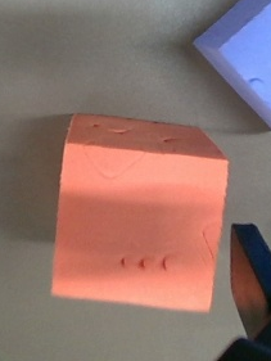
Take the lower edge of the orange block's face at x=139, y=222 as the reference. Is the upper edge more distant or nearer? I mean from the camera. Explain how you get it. Normal (right, down, forward): [0.02, 0.31, -0.95]
Result: nearer
